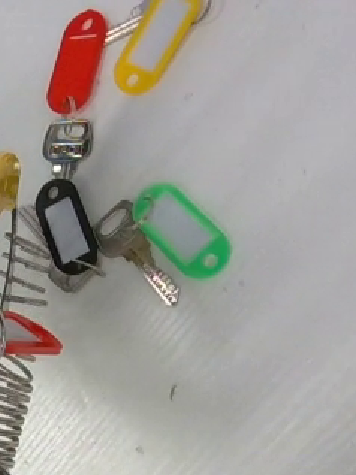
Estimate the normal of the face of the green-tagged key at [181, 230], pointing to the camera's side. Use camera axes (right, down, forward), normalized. (-0.22, -0.21, -0.95)
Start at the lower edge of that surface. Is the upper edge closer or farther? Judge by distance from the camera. Farther.
